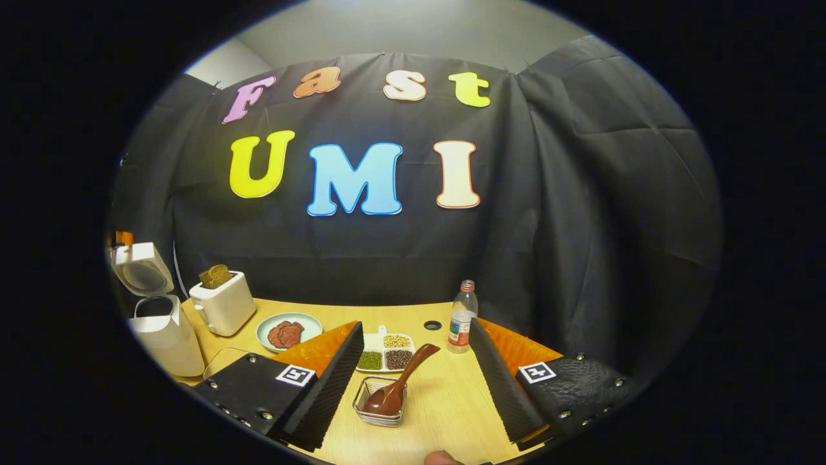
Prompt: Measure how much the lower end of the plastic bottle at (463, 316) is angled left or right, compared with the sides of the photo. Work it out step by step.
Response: Ends: lower (455, 352); upper (468, 279)
Result: Left by 10 deg.

